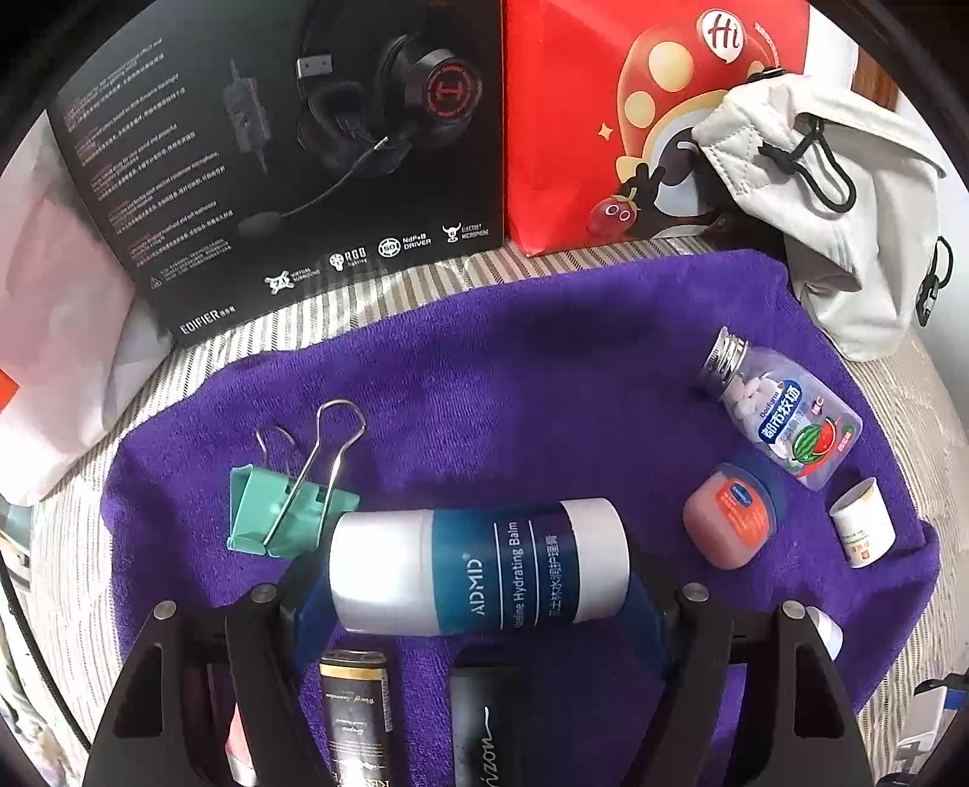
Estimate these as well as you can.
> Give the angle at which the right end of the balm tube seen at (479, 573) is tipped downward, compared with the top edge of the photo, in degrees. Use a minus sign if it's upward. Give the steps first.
Ends: right (628, 556); left (329, 573)
Result: -3
